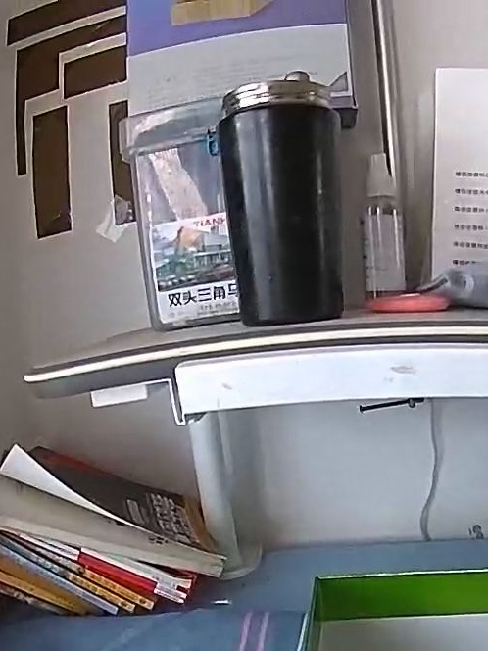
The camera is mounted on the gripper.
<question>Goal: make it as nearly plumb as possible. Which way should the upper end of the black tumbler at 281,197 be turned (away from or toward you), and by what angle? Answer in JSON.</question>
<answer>{"turn": "away", "degrees": 1}</answer>
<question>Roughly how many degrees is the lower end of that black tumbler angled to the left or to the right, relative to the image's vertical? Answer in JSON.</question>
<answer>{"direction": "right", "degrees": 5}</answer>
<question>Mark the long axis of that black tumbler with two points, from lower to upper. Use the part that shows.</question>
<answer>292,324 and 272,73</answer>
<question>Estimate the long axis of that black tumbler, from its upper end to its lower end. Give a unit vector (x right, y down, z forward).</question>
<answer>x=0.12, y=0.99, z=0.09</answer>
